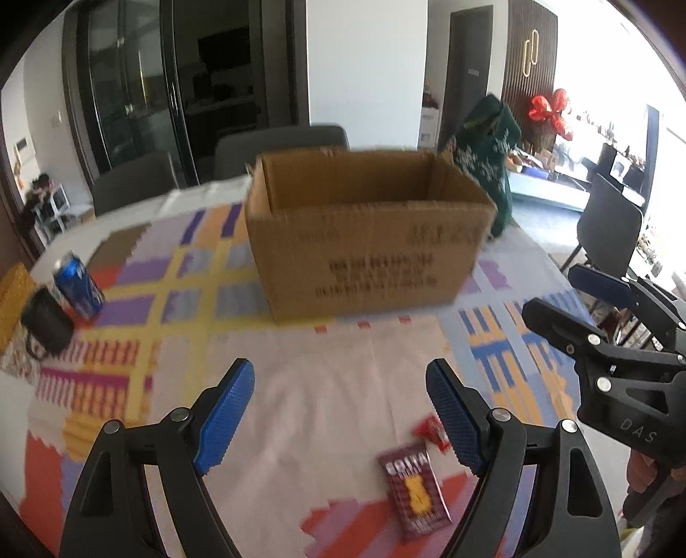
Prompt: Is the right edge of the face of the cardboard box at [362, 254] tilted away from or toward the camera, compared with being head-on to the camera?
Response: Away.

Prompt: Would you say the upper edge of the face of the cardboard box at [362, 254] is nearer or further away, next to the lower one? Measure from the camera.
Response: Nearer.

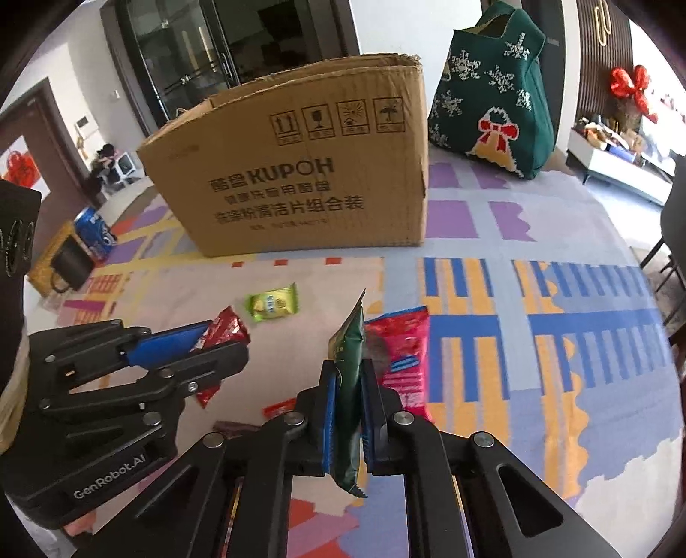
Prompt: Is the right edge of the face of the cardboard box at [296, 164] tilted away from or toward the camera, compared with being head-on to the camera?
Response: Toward.

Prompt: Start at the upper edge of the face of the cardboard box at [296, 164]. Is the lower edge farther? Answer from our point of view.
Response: Yes.

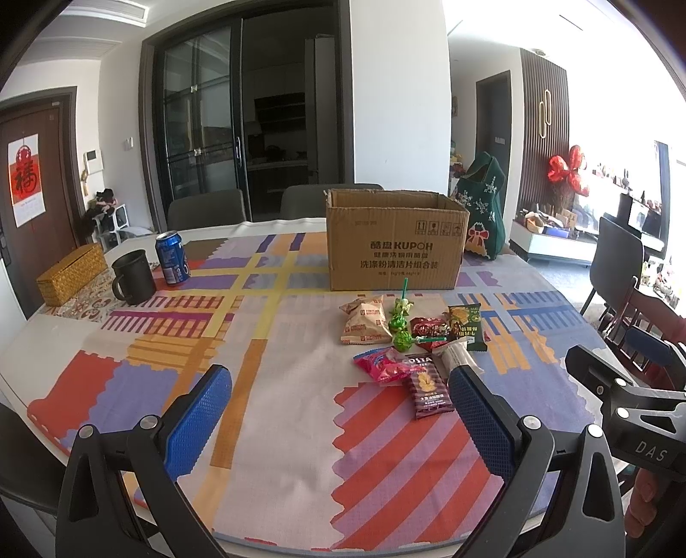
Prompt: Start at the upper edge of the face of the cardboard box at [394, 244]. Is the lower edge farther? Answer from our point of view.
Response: Yes.

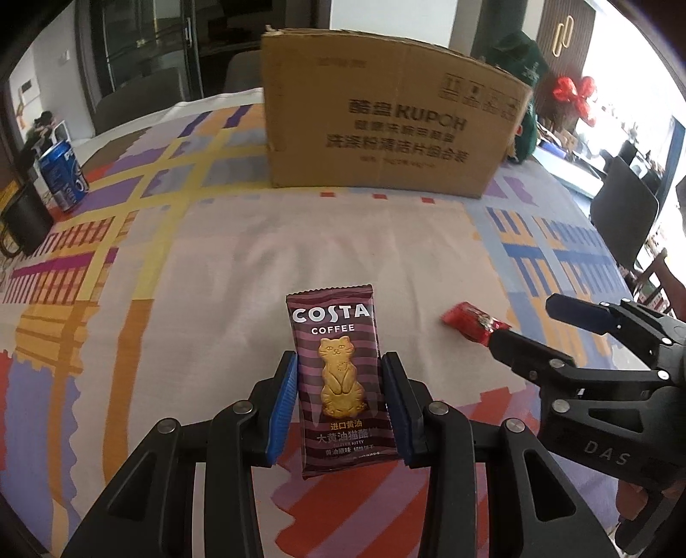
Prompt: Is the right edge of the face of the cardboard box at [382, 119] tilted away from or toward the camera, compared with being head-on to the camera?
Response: Away.

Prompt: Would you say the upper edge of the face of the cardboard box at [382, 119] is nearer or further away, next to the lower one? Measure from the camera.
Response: Nearer.

